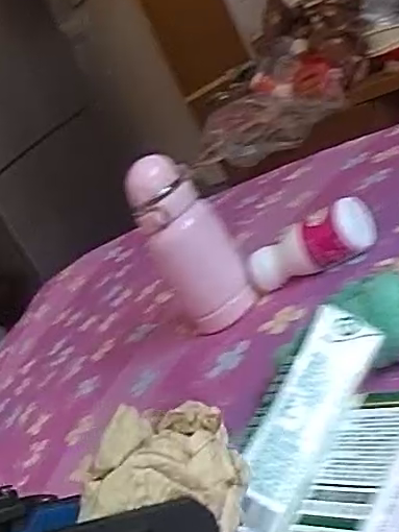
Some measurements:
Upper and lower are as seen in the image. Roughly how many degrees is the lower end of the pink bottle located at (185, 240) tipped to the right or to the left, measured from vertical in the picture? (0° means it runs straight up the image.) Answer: right by 29°
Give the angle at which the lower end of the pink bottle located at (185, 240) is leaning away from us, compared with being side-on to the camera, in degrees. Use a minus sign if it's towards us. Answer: 7
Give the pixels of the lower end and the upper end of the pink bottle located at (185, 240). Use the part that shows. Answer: (233, 322) and (142, 157)
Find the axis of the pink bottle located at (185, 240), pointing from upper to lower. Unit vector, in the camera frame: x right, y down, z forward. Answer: [0.53, 0.83, 0.17]
